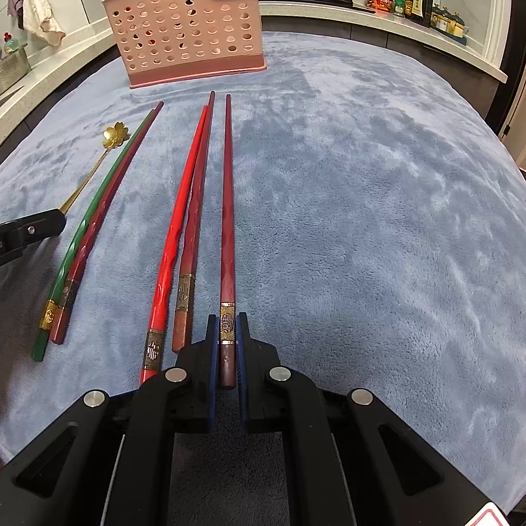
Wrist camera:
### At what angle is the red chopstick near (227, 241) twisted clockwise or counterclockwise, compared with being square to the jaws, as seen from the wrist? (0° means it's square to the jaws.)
0°

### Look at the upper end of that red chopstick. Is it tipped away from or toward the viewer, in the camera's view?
away

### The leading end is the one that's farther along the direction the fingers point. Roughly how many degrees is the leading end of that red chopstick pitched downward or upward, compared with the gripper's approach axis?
up by 46°

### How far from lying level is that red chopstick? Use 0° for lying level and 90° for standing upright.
0°

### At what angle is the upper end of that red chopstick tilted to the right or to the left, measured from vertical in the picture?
0°

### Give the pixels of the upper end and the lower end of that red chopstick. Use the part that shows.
(228, 94) and (227, 388)

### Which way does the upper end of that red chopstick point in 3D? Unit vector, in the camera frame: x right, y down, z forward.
(-0.06, -0.88, 0.46)

